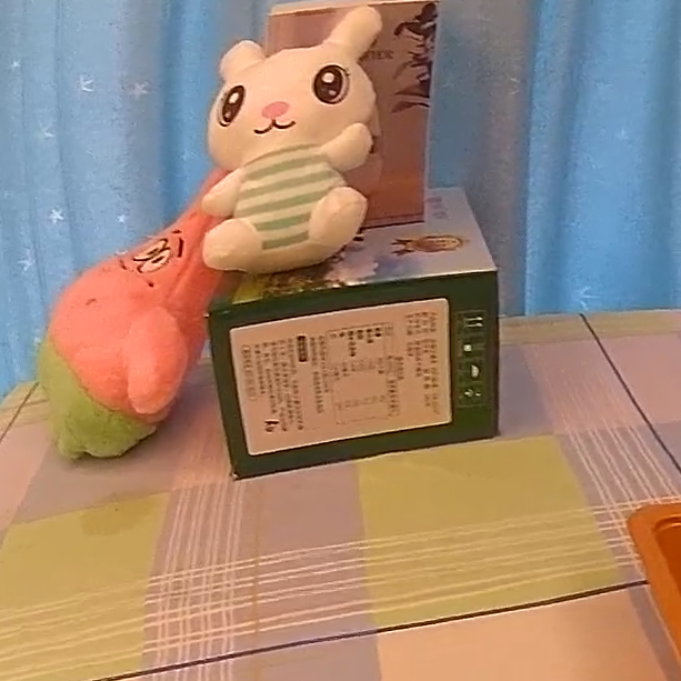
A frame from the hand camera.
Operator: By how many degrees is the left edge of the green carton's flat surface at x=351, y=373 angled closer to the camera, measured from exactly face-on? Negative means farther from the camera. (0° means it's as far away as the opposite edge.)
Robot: 0
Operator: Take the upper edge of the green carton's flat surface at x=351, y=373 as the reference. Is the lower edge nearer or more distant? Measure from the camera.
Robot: More distant
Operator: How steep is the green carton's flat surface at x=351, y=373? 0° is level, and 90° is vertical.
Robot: 87°
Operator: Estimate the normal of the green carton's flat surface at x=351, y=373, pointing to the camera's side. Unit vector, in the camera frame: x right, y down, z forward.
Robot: x=-0.02, y=0.35, z=-0.94
